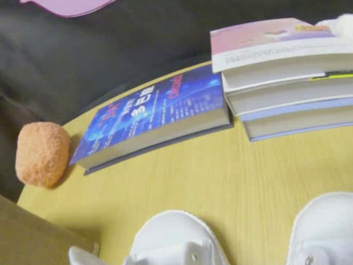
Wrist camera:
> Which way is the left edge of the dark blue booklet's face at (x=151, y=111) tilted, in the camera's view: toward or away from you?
Away
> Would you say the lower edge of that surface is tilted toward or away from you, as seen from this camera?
Toward
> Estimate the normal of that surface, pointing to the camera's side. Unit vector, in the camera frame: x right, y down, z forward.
[-0.48, -0.67, -0.57]
